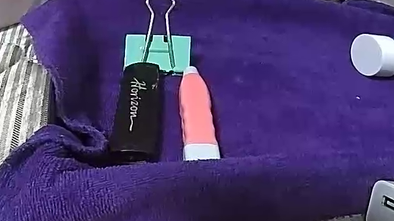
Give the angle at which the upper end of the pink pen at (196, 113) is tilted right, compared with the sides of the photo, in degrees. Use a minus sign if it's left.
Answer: -5
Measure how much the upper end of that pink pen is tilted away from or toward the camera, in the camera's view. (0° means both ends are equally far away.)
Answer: 54° away
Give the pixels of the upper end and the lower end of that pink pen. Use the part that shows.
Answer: (192, 66) and (200, 160)
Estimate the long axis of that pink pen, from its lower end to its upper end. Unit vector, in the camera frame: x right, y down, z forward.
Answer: (-0.05, -0.60, 0.80)
